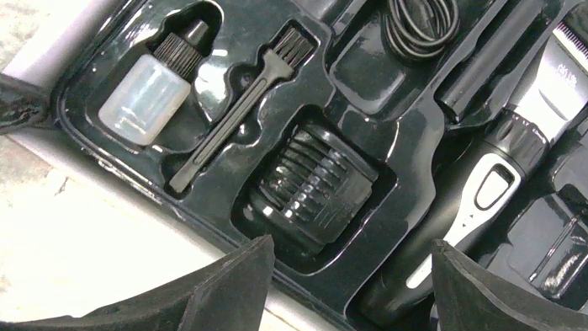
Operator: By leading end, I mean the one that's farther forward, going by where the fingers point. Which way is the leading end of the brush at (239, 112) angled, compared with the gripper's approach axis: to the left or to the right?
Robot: right
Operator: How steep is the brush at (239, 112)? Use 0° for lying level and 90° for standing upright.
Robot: 1 deg
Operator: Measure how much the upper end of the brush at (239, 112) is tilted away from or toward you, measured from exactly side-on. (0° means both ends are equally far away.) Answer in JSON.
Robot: {"direction": "none", "degrees": 0}
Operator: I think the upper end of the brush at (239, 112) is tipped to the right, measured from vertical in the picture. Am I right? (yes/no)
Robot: yes
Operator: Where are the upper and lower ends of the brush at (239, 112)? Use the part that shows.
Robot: (303, 35) and (174, 190)
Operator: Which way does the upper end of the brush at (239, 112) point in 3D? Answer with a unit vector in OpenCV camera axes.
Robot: (0.63, -0.77, -0.02)
